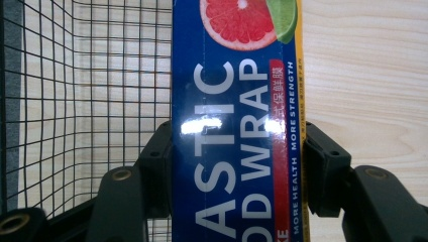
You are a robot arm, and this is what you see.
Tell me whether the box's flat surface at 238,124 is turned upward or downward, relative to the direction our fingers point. Up.
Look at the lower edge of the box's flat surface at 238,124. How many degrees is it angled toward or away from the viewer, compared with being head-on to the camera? 4 deg toward.
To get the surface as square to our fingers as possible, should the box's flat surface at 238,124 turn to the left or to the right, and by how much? Turn it 1 deg right.
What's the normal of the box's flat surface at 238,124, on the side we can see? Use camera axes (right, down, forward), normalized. [-0.01, -0.08, -1.00]
